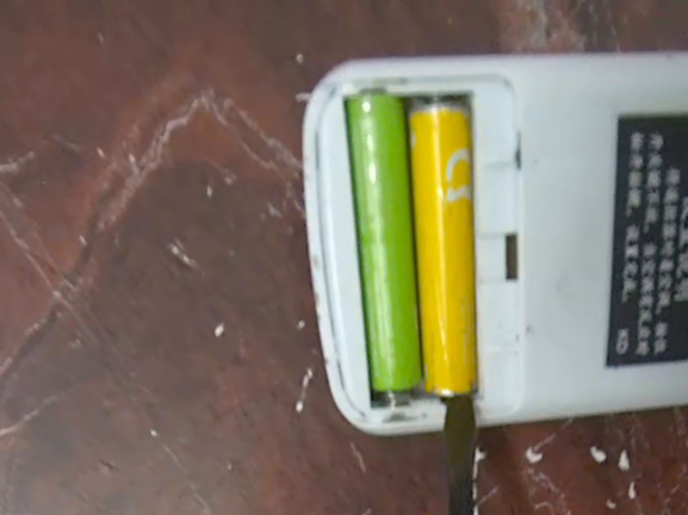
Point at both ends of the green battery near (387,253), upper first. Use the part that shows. (377,91) and (396,393)
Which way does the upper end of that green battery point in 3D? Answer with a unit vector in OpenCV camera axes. x=-0.06, y=-0.99, z=0.11
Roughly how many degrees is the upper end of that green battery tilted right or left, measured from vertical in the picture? left by 4 degrees
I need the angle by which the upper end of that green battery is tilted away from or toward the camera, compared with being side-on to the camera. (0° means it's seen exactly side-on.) away by 7 degrees
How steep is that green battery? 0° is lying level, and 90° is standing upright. 7 degrees
